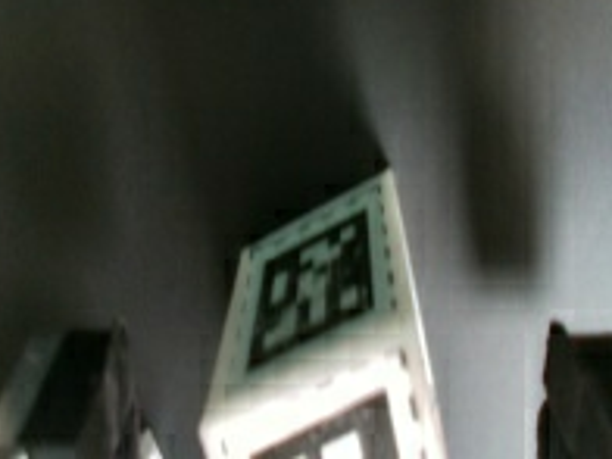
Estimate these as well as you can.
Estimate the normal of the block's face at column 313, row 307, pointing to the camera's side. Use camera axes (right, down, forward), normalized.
x=-0.34, y=-0.87, z=-0.37
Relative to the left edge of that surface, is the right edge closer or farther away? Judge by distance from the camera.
closer
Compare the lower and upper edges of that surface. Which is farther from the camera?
upper
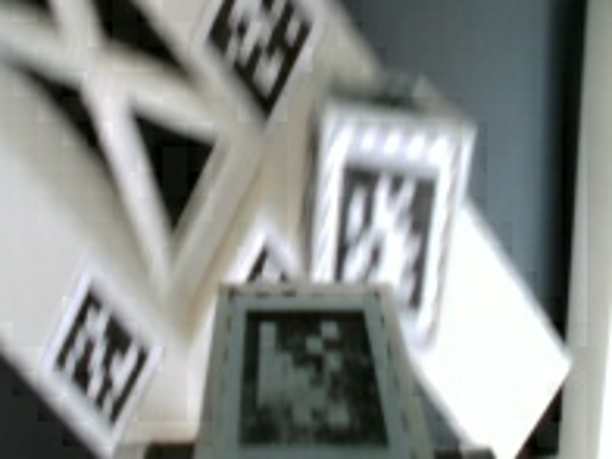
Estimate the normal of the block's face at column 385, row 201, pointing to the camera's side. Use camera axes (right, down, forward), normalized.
x=0.14, y=0.32, z=-0.94
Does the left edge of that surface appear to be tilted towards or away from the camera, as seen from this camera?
towards
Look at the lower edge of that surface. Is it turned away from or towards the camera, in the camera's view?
away
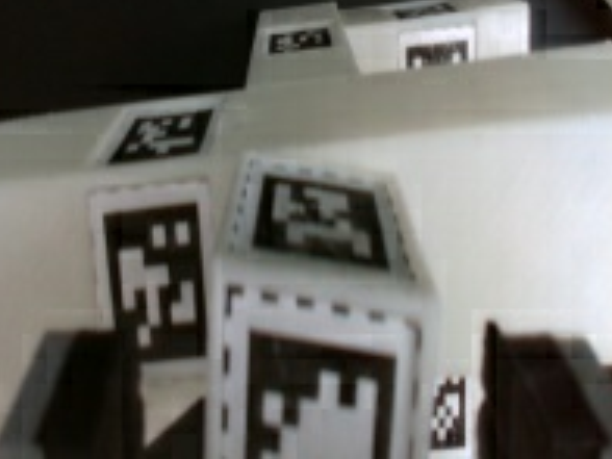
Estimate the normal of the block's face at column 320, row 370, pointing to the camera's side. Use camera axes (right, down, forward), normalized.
x=0.02, y=0.35, z=-0.94
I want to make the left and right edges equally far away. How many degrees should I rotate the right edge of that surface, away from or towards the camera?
turn it 3° towards the camera
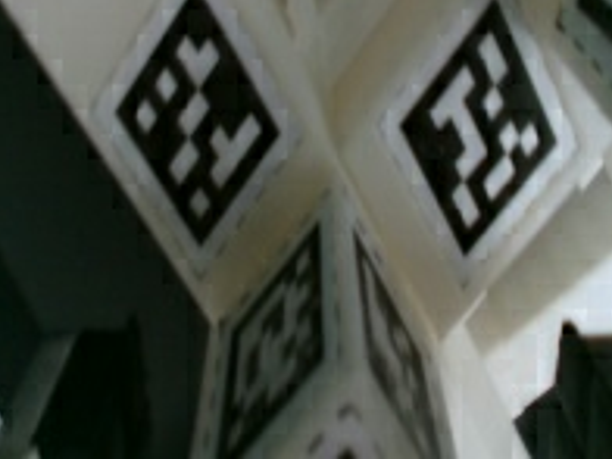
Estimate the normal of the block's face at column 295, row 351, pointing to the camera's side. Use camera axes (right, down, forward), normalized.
x=-0.61, y=-0.69, z=-0.40
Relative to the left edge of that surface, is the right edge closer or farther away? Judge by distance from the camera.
closer
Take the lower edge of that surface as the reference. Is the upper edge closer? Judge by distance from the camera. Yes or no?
no
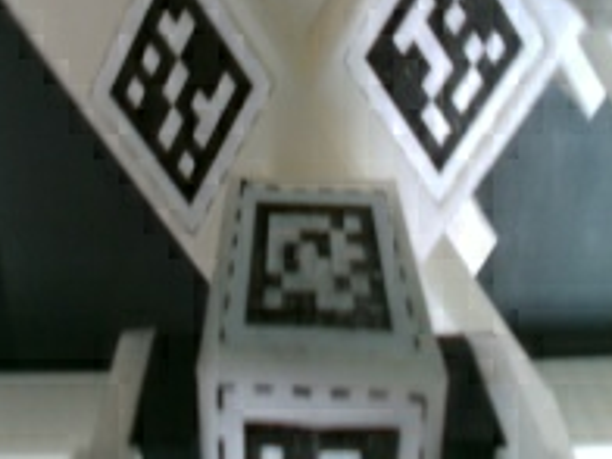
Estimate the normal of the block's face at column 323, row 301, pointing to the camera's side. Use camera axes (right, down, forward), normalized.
x=0.03, y=-0.84, z=-0.55
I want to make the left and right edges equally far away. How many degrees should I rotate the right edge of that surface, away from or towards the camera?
turn it 4° towards the camera
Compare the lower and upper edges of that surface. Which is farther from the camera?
upper
